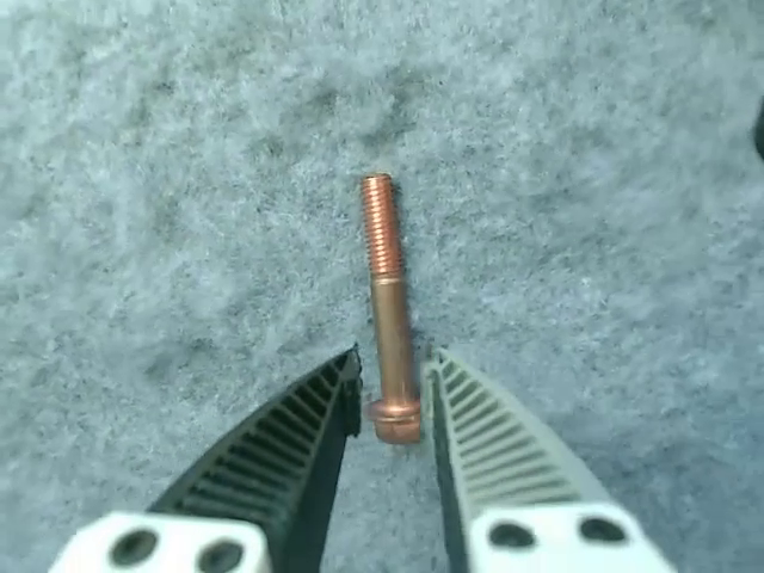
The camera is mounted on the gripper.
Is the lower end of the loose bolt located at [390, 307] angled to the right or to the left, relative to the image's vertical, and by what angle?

6° right

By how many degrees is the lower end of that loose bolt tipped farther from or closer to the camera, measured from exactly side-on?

4° farther

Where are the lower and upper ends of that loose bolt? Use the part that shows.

[404, 444] and [376, 174]

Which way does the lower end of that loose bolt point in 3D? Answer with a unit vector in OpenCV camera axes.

x=0.10, y=0.99, z=0.02

